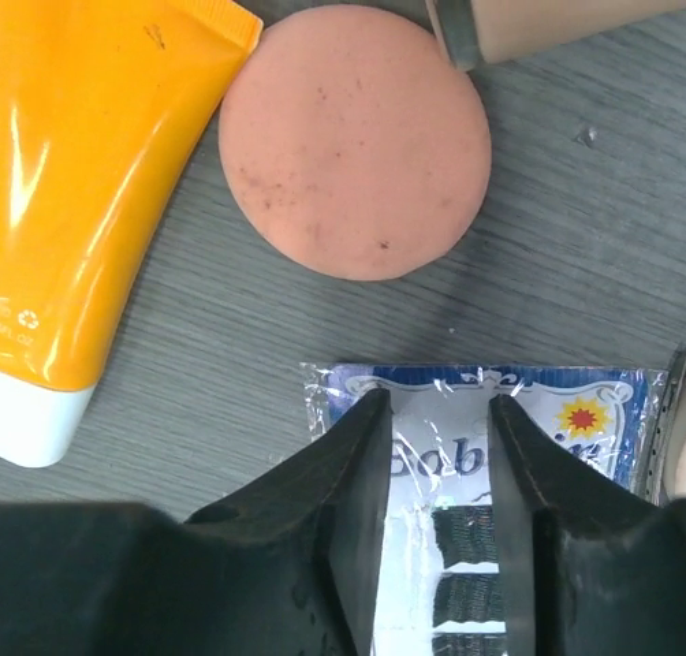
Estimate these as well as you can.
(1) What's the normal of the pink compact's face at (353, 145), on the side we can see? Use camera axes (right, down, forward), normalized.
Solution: (-0.17, 0.46, -0.87)
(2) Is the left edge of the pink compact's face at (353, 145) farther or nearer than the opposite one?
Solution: farther
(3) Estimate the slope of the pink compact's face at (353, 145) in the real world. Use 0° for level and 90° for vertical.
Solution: 1 degree
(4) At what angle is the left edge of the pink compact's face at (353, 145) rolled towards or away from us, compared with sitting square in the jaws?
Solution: 1 degree away from us
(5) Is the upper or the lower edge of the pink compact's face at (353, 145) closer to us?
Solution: the upper edge
